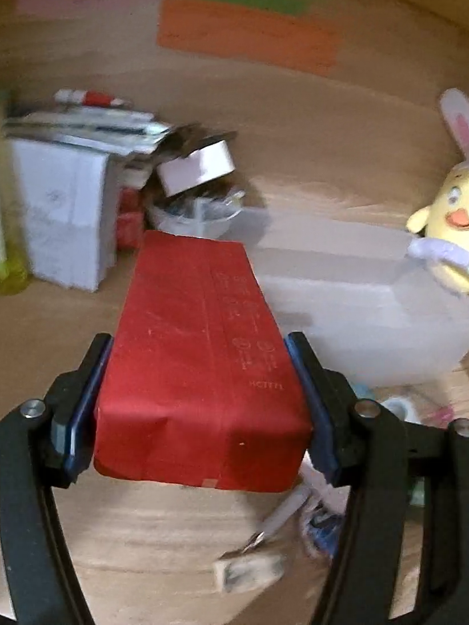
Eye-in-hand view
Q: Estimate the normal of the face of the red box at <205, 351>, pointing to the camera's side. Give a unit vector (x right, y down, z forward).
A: [0.18, -0.85, -0.49]
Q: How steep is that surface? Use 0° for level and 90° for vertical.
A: 13 degrees
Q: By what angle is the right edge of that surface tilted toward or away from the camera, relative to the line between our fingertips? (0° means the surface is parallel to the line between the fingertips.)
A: away from the camera by 7 degrees
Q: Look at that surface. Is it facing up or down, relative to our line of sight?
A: up
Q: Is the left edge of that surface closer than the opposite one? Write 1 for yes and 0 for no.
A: 1
